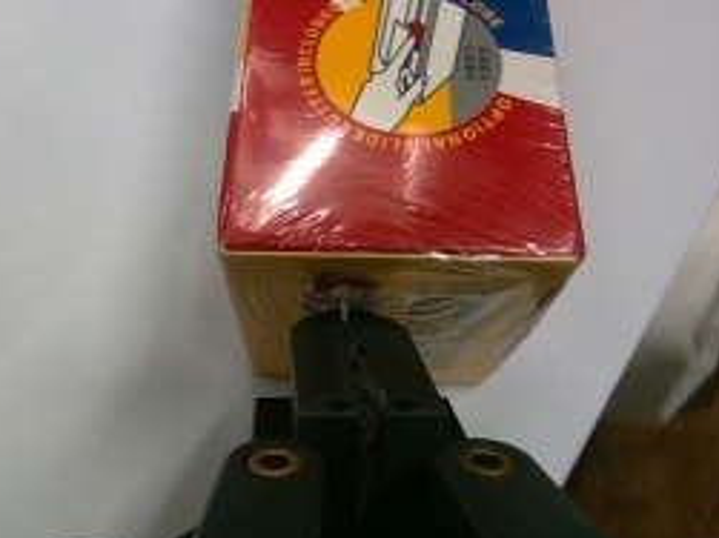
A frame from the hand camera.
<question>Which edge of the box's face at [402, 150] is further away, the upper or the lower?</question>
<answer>the upper edge</answer>
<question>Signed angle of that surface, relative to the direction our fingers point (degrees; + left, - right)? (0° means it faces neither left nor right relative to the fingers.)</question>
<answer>3</answer>
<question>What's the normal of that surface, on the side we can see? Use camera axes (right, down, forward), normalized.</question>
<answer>[0.07, -0.47, -0.88]</answer>
